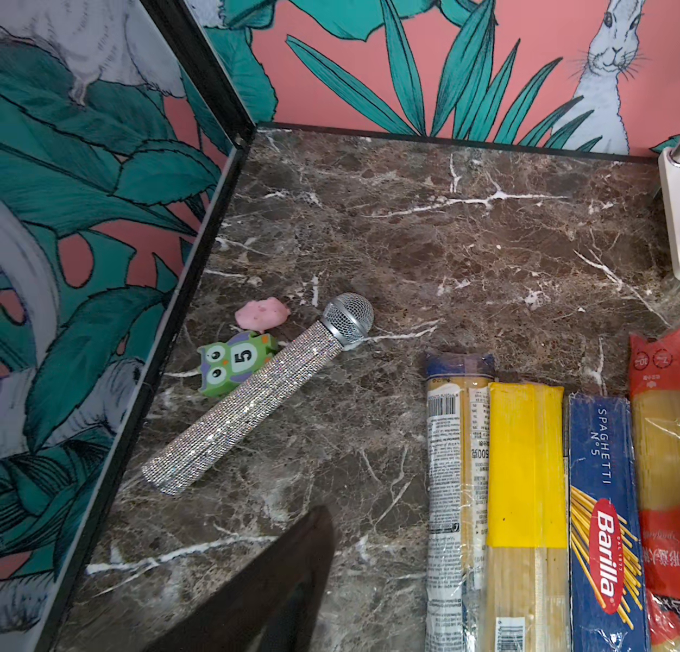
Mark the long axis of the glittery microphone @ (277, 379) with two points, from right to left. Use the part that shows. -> (368, 301) and (154, 485)
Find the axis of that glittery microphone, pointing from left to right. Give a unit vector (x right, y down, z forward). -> (0.75, -0.66, 0.02)
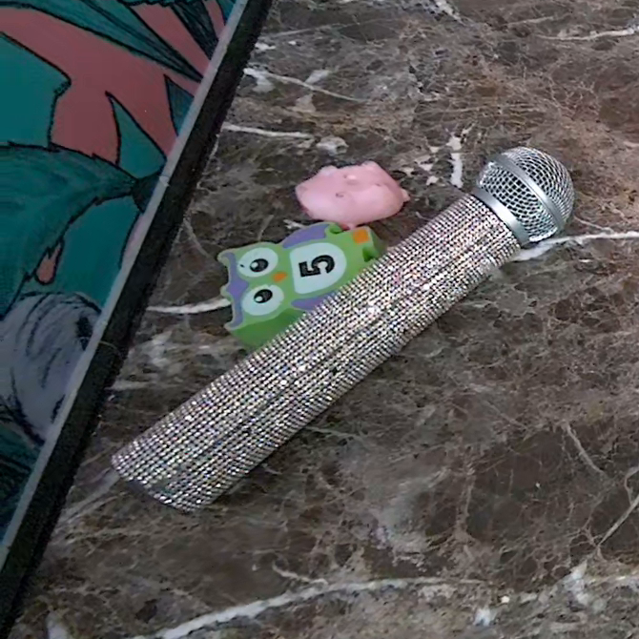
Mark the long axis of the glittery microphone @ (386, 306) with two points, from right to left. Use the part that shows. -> (566, 170) and (144, 490)
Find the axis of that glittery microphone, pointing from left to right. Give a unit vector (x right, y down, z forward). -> (0.73, -0.68, -0.06)
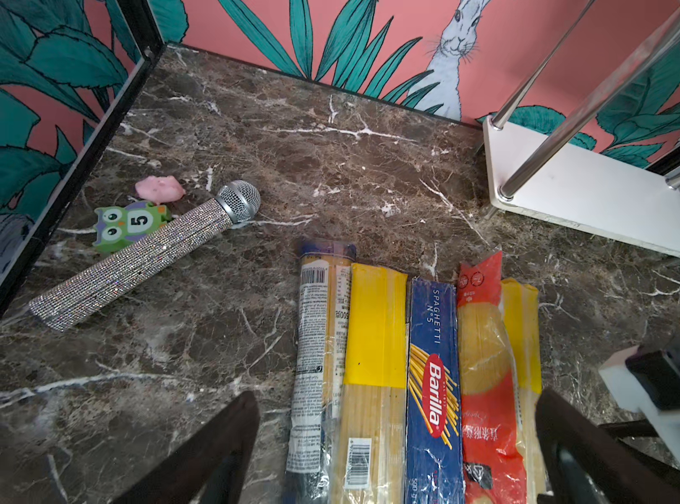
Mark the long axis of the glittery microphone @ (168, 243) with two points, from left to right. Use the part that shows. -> (41, 320) and (256, 189)
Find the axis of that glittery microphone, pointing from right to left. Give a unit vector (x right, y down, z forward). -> (-0.73, 0.60, -0.32)
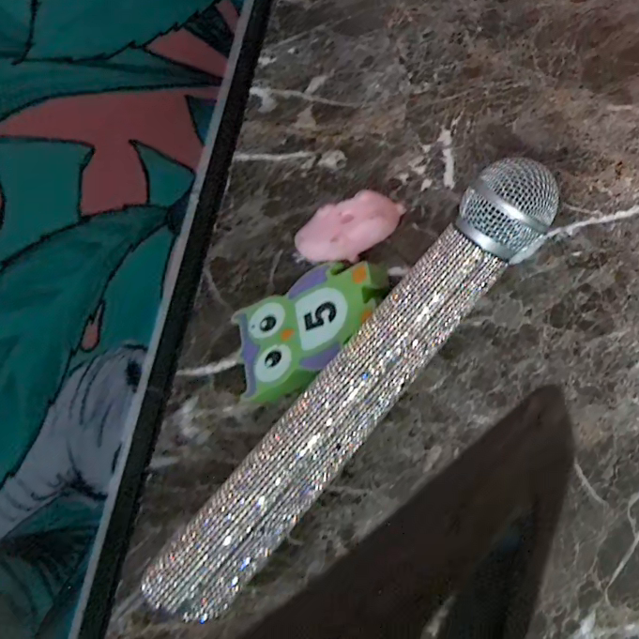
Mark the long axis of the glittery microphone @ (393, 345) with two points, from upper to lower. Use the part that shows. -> (542, 166) and (170, 614)
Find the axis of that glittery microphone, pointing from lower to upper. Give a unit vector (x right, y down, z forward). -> (0.56, -0.77, -0.31)
